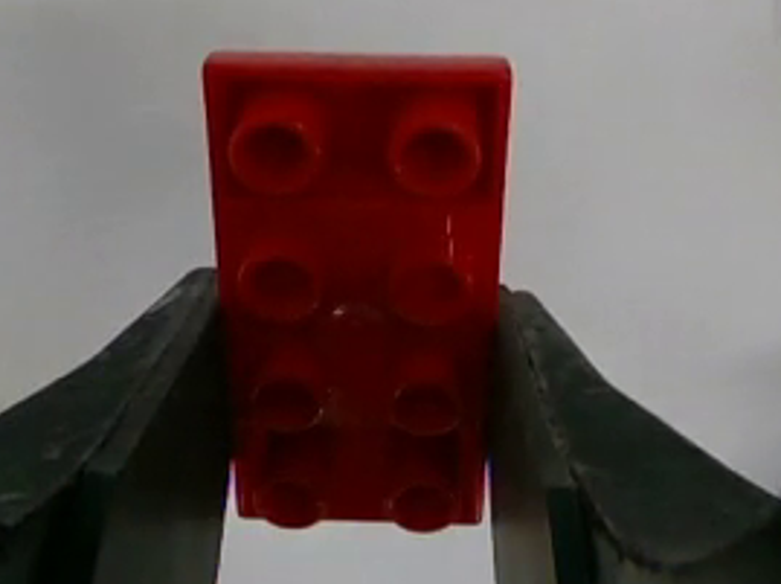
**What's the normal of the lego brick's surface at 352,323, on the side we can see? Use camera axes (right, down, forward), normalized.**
(0.01, 0.53, -0.85)

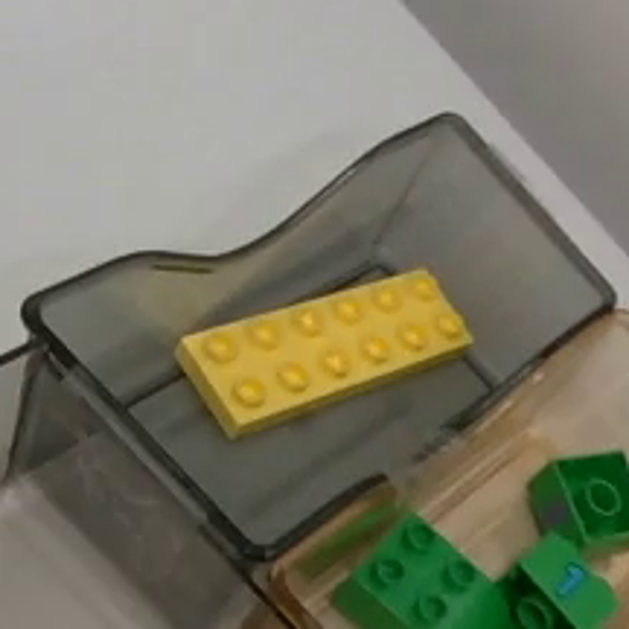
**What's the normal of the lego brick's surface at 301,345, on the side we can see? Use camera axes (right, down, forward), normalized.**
(0.35, -0.53, -0.77)

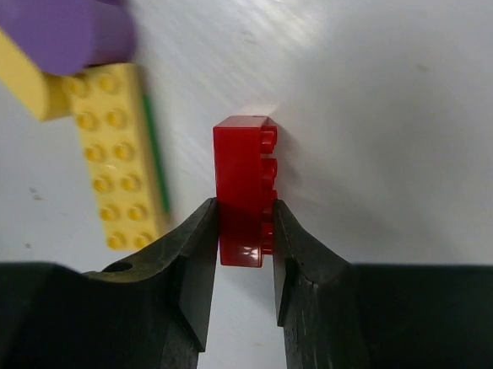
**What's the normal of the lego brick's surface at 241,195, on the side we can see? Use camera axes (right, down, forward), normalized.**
(-0.16, 0.36, -0.92)

